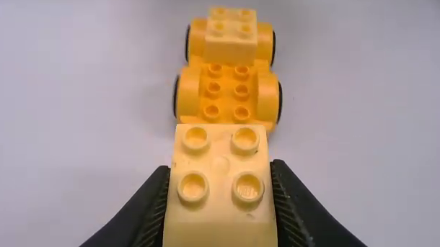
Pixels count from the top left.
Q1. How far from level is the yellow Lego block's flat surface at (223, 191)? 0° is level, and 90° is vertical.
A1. 3 degrees

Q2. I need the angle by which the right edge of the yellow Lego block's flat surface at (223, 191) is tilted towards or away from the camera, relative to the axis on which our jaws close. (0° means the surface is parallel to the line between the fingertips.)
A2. 0 degrees

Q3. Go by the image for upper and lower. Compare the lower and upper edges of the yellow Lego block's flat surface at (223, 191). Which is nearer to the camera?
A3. lower

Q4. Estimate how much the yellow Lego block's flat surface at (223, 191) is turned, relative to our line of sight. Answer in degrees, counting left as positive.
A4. -1

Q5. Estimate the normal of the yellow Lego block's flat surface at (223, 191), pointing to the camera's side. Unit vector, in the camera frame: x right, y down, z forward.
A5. [0.01, -0.52, -0.86]

